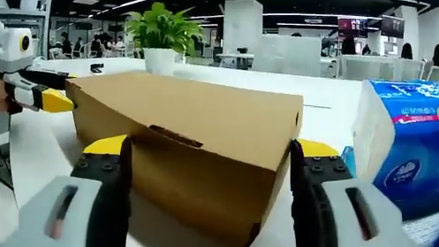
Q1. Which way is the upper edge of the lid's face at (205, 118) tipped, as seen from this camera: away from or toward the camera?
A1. Away

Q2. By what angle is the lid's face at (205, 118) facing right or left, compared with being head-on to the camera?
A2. Right by 4 degrees

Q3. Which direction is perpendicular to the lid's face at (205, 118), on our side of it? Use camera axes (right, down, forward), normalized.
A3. (0.05, -0.91, -0.42)

